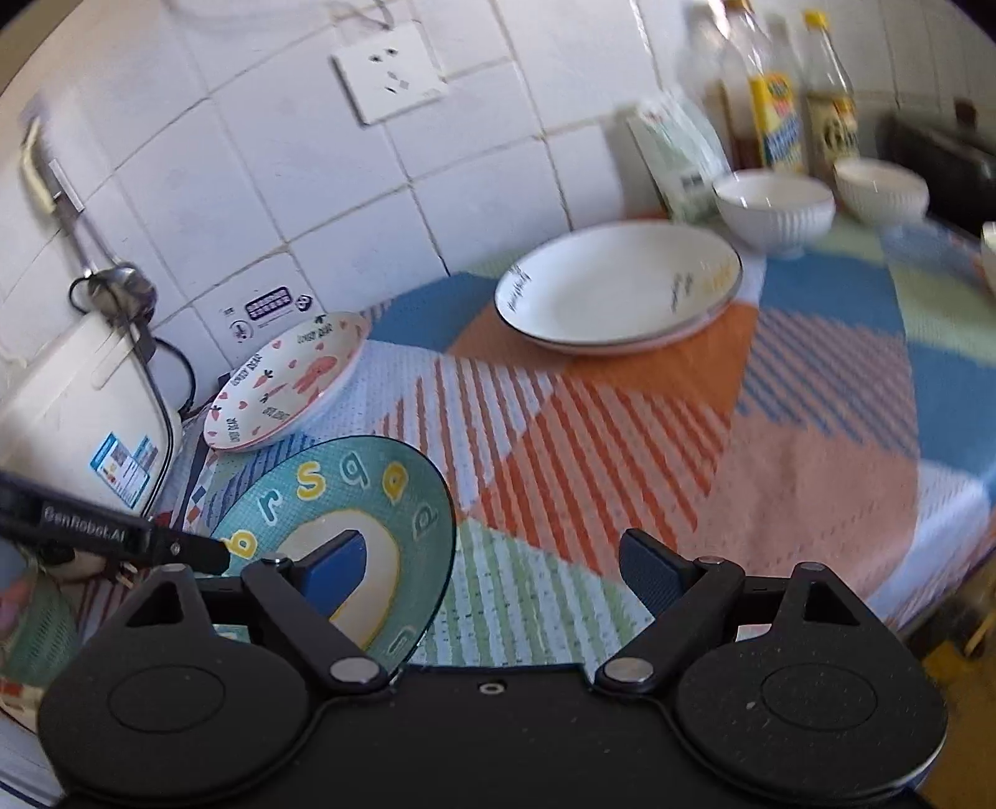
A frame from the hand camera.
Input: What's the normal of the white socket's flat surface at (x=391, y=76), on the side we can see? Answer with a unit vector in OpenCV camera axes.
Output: x=0.16, y=0.58, z=-0.80
